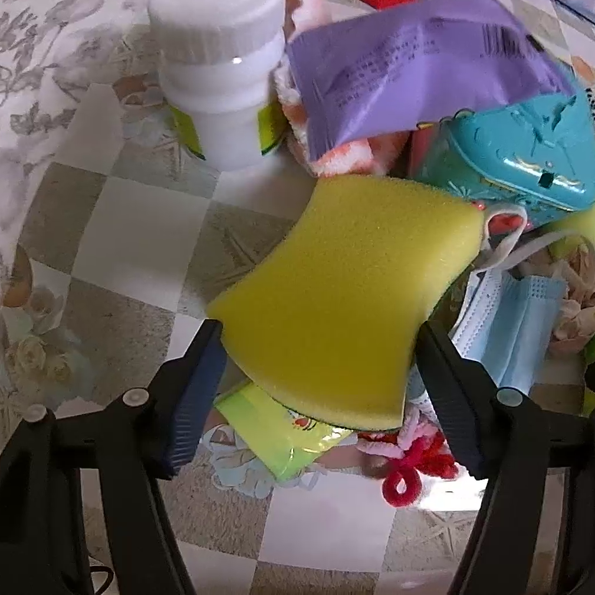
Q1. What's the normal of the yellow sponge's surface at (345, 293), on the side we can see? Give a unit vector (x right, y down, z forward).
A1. (-0.14, -0.48, -0.87)

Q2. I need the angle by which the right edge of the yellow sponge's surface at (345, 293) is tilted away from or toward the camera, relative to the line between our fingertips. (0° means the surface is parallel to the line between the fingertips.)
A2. 6 degrees toward the camera

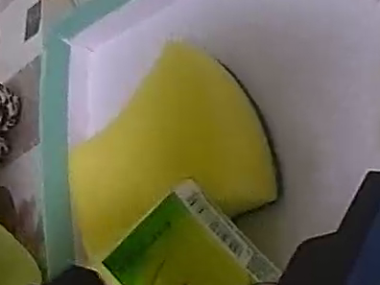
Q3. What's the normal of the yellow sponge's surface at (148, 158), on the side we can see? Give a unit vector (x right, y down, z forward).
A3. (-0.68, -0.19, -0.71)

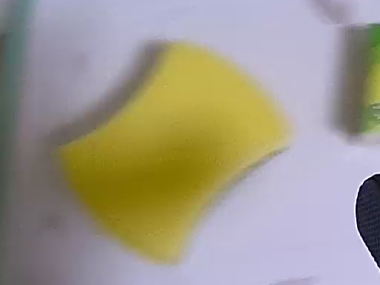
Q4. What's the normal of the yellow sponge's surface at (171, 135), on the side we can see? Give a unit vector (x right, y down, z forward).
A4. (-0.13, -0.29, -0.95)

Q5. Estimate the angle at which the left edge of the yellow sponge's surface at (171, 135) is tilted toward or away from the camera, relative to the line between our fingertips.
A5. 11 degrees away from the camera

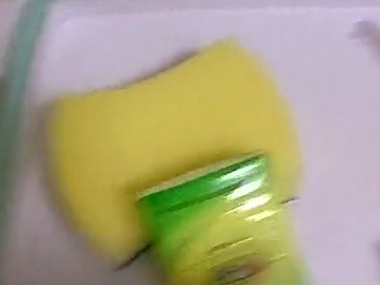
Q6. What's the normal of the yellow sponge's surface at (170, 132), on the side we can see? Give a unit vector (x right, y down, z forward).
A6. (-0.12, -0.47, -0.87)

